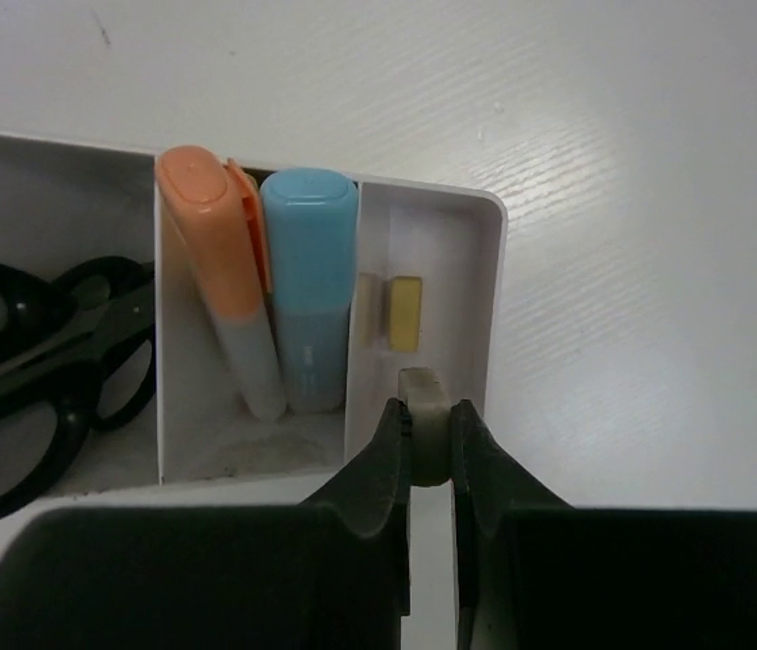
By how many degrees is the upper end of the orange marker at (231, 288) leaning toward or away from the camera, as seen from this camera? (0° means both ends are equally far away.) Toward by 56°.
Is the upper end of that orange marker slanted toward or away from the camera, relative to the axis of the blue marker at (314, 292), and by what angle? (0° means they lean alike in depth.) Toward by 2°.
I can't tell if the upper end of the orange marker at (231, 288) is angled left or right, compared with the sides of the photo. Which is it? Left.
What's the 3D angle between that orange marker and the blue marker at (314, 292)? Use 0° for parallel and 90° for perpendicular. 3°.
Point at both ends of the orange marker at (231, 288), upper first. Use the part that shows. (191, 144) and (269, 421)
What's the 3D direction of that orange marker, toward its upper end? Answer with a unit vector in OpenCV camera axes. (0.06, -0.54, -0.84)
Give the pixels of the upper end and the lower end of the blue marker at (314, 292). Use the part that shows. (312, 169) and (316, 412)
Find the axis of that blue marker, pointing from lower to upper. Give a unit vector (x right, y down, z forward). (0.08, -0.57, -0.81)
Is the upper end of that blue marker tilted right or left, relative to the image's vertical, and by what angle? Left by 1°.
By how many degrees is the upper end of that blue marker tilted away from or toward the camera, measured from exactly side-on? Toward by 55°.
